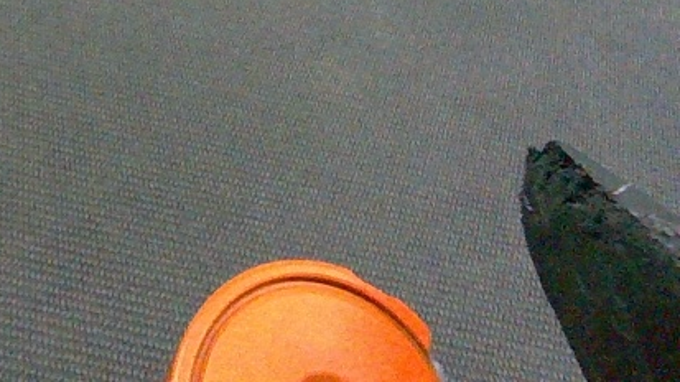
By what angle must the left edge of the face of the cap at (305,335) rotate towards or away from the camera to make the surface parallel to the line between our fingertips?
turn it away from the camera by 8 deg
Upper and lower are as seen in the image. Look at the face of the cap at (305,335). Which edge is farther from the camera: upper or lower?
the upper edge
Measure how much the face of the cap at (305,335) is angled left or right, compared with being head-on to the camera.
right by 18 deg
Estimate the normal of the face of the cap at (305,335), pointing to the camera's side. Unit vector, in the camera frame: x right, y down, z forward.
(0.33, -0.50, -0.80)
